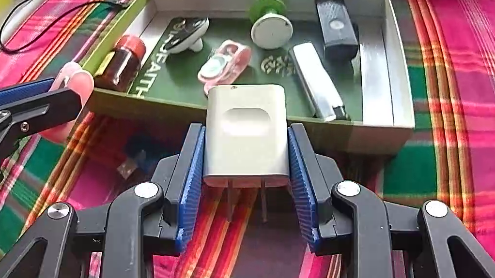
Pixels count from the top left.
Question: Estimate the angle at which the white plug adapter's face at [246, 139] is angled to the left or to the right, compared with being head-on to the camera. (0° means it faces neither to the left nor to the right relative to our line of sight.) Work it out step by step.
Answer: Normal (right, down, forward): [-0.04, -0.32, -0.95]
Result: left by 3 degrees

